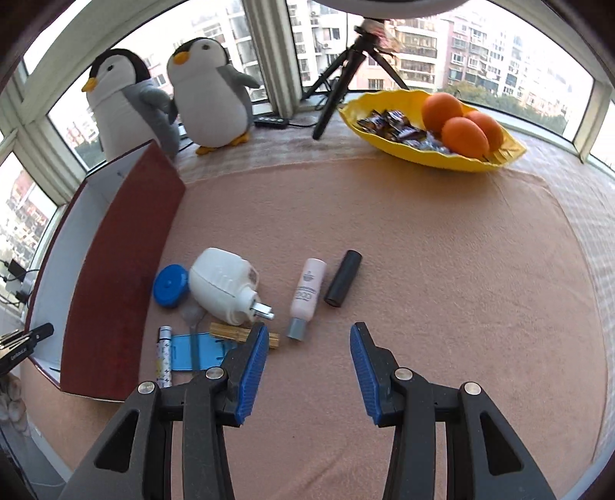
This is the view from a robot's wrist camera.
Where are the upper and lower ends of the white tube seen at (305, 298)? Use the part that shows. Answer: (316, 258) and (294, 338)
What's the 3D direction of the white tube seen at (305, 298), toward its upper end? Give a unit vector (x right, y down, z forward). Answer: [0.25, -0.88, 0.39]
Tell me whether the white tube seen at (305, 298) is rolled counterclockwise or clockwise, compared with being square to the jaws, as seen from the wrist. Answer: Clockwise.
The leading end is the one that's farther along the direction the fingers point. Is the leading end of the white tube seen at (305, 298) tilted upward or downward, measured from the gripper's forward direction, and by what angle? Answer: 55 deg upward.
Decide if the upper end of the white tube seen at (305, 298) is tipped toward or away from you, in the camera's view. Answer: Away from me.
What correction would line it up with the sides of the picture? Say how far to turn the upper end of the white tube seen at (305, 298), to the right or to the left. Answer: Turn it 15 deg to the left.
